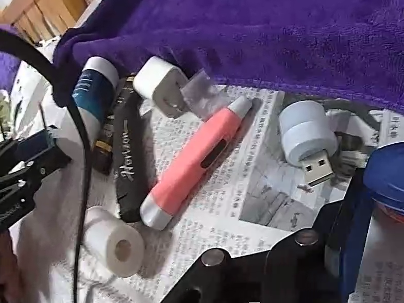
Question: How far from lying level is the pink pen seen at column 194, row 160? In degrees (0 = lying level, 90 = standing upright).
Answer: 0 deg.

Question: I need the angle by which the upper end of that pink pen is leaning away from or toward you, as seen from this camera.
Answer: Toward by 5 deg.

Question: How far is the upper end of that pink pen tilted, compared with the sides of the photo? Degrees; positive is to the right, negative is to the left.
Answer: 38

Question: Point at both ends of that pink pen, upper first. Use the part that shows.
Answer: column 247, row 98 and column 147, row 227

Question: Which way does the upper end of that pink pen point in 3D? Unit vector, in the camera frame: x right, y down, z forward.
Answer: x=0.66, y=-0.75, z=-0.05

